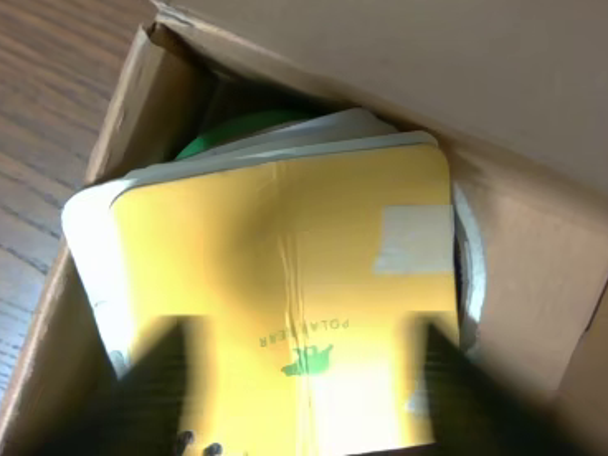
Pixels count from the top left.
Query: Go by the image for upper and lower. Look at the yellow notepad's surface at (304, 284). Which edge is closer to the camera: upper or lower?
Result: The upper edge
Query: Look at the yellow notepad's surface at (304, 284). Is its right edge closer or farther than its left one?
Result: Farther
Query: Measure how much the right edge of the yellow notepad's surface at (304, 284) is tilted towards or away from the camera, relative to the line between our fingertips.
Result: Away from the camera by 9°
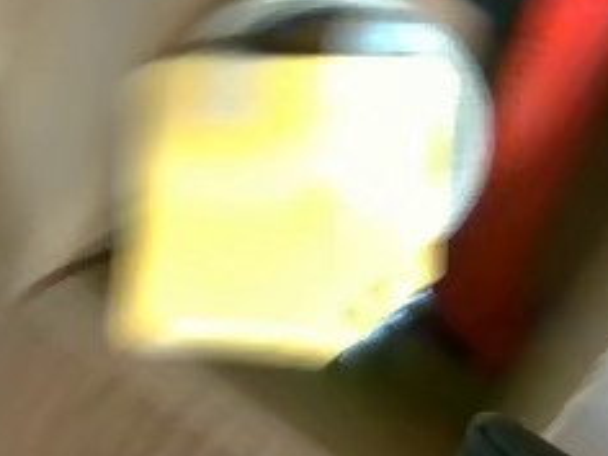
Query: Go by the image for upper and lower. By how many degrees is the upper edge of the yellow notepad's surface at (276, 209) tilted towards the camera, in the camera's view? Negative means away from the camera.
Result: 7
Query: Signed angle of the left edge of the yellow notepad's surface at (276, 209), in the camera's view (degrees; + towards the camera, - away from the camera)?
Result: -18
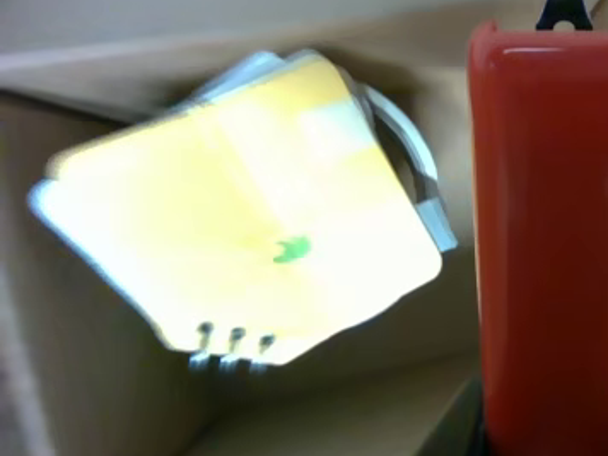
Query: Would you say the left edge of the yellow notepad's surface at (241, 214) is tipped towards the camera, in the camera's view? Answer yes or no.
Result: No
